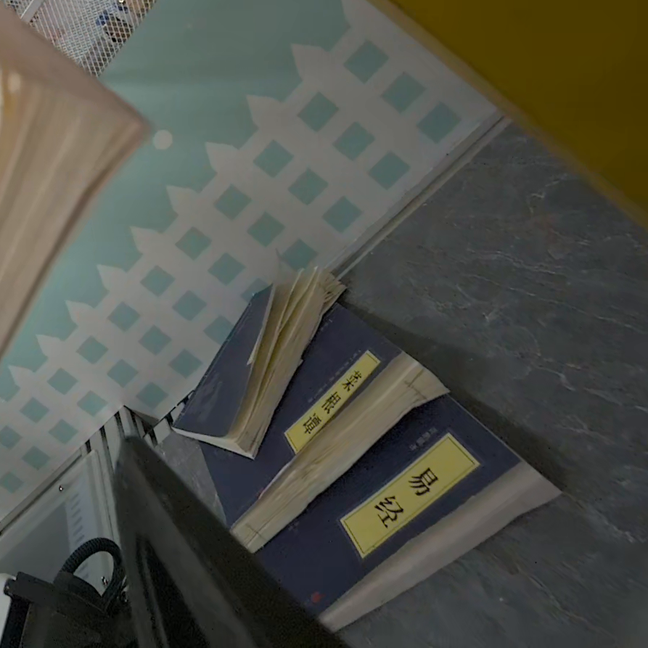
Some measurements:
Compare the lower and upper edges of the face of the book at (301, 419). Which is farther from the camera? The upper edge
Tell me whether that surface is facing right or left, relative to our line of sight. Left
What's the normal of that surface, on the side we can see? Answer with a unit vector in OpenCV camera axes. (-0.69, -0.57, -0.45)
